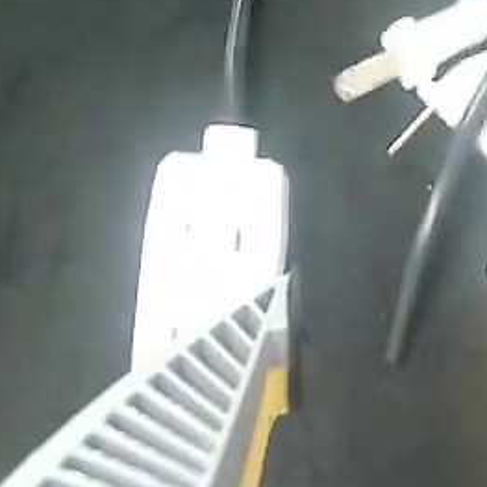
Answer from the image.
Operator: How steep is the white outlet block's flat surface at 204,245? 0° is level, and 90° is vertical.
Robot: 3 deg.
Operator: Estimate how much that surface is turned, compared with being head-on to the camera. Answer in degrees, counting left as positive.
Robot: 14
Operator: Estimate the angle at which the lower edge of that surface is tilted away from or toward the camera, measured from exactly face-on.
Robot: Toward by 1 deg.
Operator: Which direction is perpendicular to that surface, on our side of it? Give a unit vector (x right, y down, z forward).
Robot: x=-0.20, y=-0.01, z=-0.98
